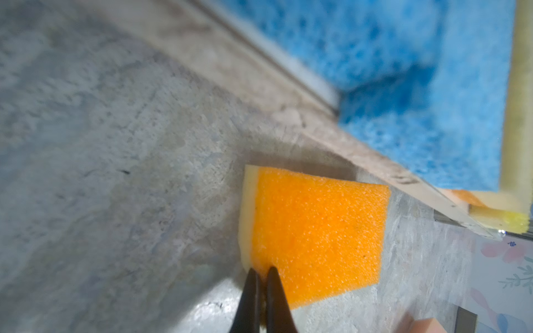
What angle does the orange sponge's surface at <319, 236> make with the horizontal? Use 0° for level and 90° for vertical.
2 deg
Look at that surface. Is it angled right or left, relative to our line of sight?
Right
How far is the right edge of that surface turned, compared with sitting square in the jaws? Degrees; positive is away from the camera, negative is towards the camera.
31
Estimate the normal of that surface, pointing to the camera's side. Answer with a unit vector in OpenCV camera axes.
(0.54, 0.01, -0.84)
